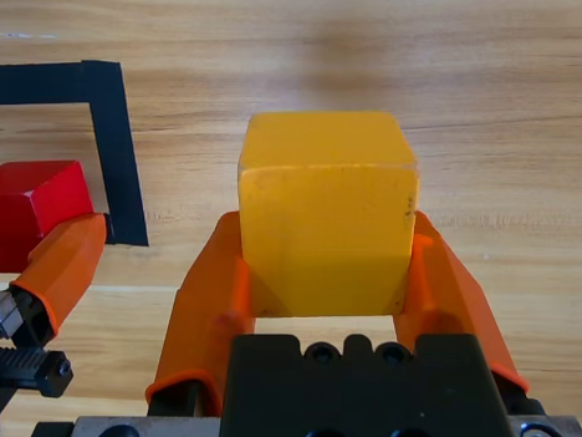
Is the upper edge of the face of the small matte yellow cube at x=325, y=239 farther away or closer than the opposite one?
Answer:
closer
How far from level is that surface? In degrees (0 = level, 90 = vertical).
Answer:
5 deg
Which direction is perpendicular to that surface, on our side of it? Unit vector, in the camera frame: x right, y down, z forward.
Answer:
(-0.03, 0.47, -0.88)
